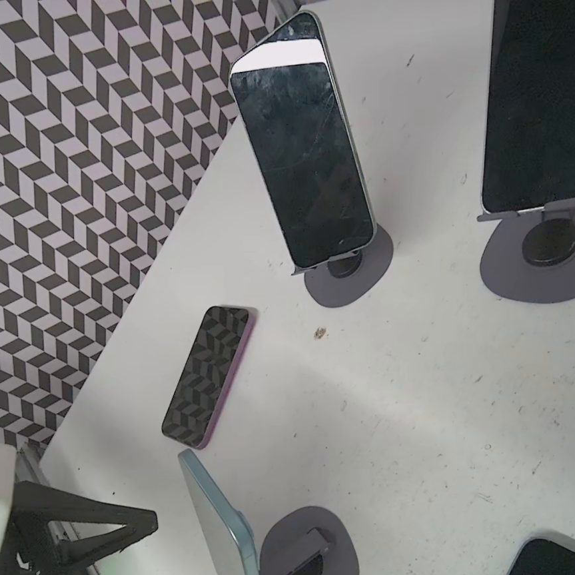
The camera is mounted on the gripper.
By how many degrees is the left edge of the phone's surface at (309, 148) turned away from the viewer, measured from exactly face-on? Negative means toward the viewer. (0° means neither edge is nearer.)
17
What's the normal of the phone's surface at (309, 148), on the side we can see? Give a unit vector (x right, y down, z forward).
(-0.33, 0.34, -0.88)
